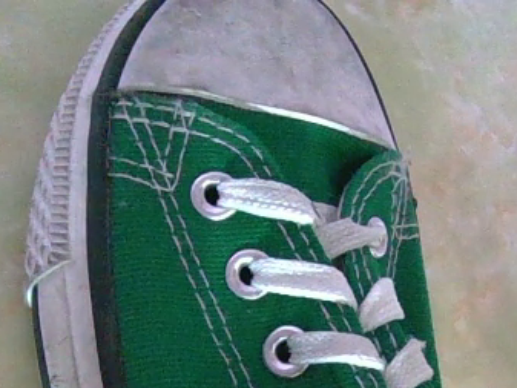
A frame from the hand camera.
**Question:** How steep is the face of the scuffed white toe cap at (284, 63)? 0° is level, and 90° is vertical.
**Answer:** 2 degrees

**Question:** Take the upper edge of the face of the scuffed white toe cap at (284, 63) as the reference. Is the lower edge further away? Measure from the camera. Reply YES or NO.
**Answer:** NO

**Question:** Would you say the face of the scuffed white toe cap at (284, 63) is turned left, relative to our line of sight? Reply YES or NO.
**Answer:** NO

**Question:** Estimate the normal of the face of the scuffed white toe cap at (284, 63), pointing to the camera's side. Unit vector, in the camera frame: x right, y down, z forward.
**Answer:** (0.46, -0.55, -0.70)

